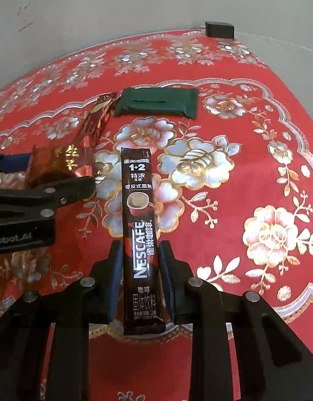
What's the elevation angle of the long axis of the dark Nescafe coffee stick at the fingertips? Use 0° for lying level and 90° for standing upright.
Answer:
1°
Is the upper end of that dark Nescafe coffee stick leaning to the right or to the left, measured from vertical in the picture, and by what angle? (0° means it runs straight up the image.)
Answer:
Left by 3°
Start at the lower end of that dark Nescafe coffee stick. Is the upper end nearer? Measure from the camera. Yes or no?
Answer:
No
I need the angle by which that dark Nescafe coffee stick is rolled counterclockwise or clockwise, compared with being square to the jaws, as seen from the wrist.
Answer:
CCW by 4°
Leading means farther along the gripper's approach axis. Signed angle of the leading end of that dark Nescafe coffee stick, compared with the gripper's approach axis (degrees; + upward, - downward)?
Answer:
48
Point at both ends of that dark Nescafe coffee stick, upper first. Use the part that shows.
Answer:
(135, 147) and (144, 334)
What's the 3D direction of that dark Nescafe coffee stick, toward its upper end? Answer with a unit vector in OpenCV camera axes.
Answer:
[-0.09, -0.88, 0.46]
